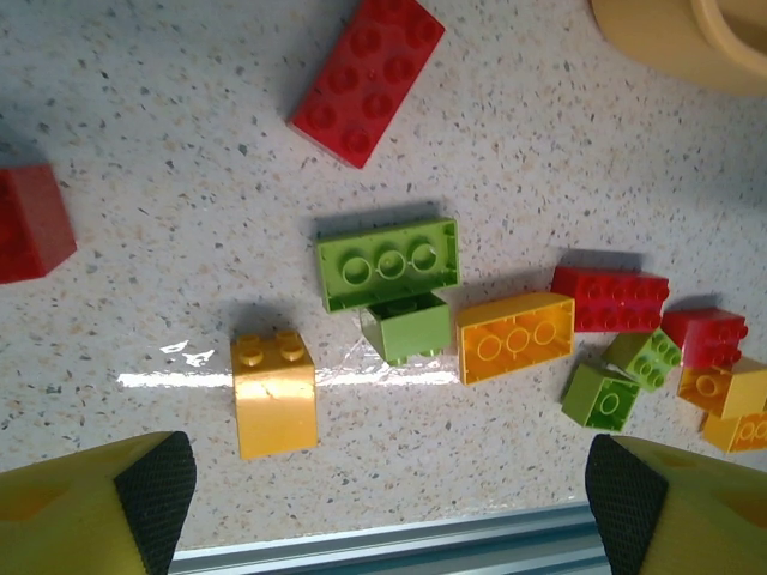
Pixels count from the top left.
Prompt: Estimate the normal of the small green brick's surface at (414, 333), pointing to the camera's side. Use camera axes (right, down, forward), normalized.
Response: (0.32, 0.30, -0.90)

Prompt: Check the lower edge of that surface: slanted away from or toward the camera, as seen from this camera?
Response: Away from the camera.

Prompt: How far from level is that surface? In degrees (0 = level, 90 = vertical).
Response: 1 degree.

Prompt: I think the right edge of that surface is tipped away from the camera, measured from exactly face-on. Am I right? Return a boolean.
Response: True

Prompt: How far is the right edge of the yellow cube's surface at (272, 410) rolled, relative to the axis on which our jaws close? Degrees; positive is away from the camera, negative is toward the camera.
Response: 20

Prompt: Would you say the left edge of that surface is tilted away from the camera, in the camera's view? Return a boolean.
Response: False

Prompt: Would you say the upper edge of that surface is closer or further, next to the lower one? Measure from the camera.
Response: Closer.

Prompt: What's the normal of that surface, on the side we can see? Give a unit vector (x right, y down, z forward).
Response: (0.33, 0.27, -0.90)

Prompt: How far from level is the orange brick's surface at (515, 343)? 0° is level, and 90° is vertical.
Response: 4 degrees.

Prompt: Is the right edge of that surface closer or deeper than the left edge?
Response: Deeper.

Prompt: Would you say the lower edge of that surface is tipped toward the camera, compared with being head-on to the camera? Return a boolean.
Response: False

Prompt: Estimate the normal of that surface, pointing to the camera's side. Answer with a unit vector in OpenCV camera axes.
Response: (0.33, 0.21, -0.92)

